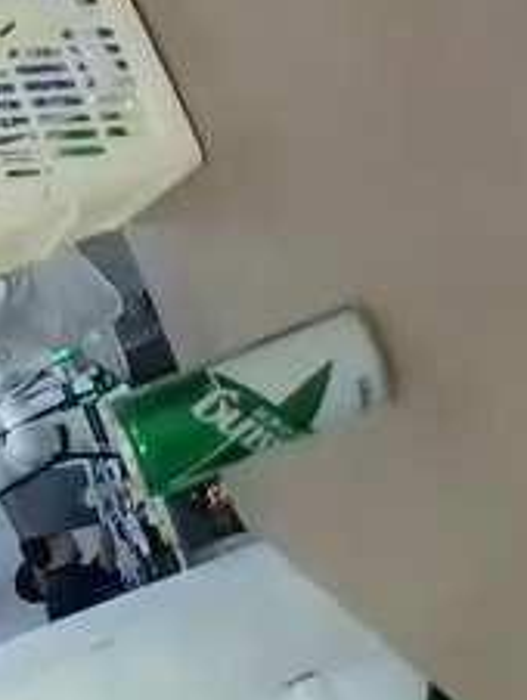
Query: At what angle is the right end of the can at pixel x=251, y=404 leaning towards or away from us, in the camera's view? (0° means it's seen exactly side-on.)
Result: 6° away
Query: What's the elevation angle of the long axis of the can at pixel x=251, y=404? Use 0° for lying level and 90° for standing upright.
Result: 84°
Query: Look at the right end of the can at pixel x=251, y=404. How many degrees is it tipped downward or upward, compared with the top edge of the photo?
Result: 25° up
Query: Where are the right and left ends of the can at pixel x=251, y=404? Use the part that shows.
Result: x=382, y=344 and x=121, y=464
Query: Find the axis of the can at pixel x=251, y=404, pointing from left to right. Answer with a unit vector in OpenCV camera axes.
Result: (0.90, -0.42, 0.14)
